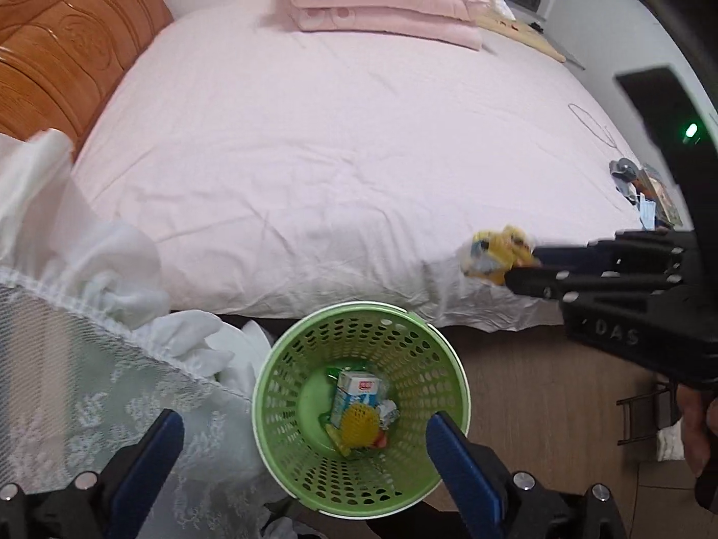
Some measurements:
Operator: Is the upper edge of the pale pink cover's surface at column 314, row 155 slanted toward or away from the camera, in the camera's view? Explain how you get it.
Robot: Normal (right, down, forward): x=0.11, y=-0.43, z=-0.90
Result: Away
